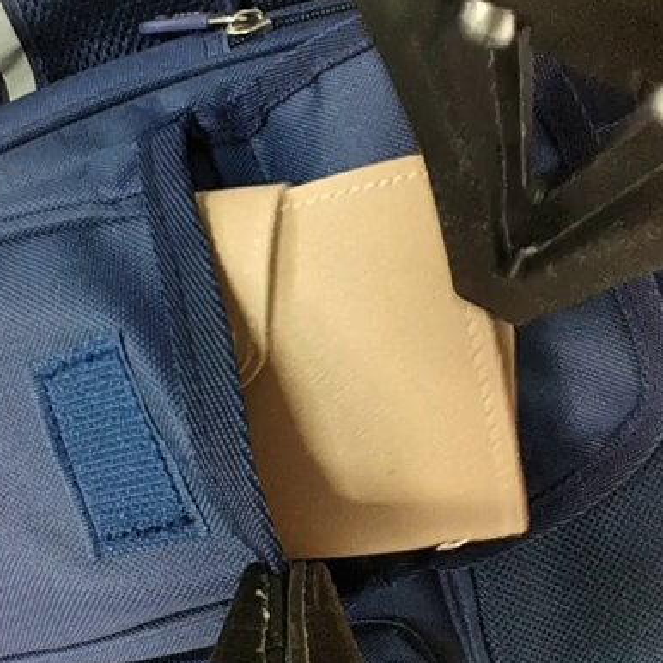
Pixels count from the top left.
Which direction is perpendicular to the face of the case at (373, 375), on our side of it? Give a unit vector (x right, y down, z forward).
x=-0.09, y=0.06, z=-0.99
